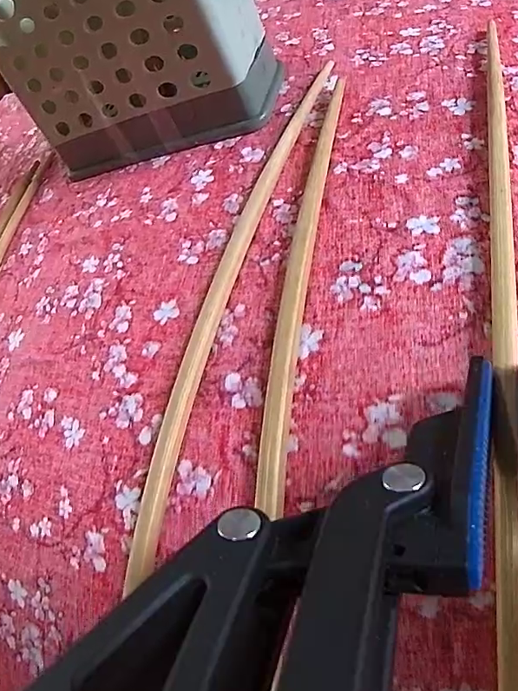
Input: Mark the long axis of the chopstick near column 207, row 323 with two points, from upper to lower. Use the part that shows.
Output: column 329, row 61 and column 134, row 599
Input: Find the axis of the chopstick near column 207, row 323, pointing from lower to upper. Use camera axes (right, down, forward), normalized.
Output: x=0.30, y=-0.87, z=0.38
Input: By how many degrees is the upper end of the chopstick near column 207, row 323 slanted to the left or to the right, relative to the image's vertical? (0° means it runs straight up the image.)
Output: to the right by 20 degrees
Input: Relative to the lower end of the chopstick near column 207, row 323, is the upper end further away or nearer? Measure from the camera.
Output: further away
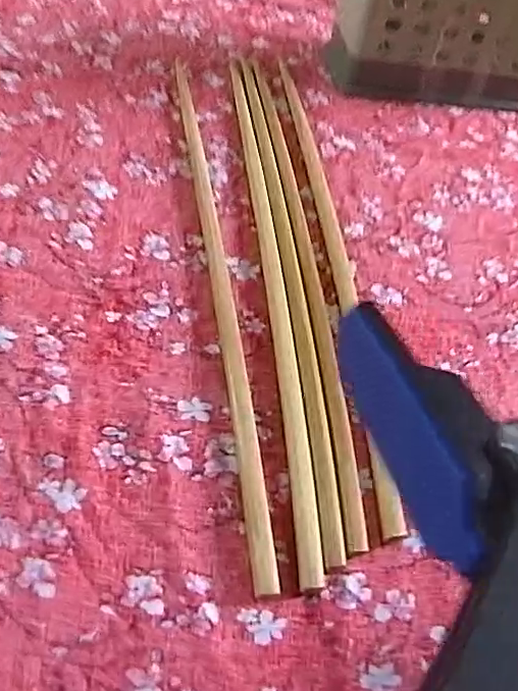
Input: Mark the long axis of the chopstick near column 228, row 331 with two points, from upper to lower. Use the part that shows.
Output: column 178, row 63 and column 268, row 597
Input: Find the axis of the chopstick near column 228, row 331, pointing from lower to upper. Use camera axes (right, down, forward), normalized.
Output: x=-0.17, y=-0.83, z=0.52
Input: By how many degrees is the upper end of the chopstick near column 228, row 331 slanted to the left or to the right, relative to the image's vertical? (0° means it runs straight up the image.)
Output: to the left by 10 degrees
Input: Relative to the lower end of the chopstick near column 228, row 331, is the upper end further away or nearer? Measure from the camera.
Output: further away
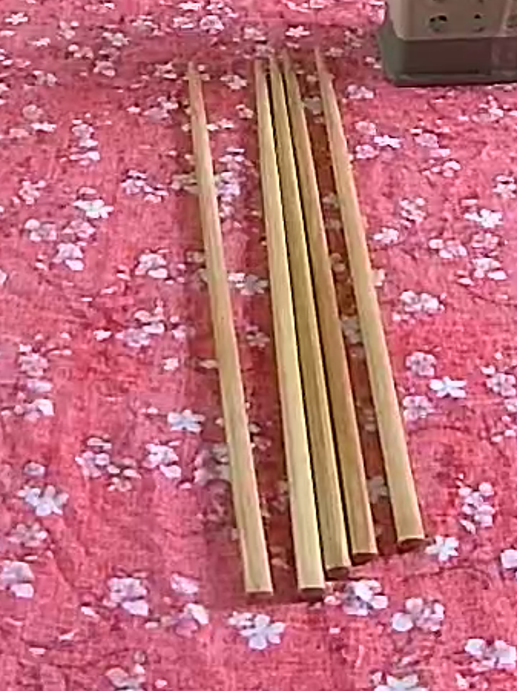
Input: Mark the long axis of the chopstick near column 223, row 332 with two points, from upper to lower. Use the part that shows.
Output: column 191, row 63 and column 261, row 596
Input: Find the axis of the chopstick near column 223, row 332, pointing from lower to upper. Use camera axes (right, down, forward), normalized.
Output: x=-0.12, y=-0.74, z=0.67
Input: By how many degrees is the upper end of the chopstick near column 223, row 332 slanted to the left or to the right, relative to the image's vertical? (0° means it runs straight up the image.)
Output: to the left by 7 degrees
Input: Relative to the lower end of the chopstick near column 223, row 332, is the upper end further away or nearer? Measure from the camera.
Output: further away
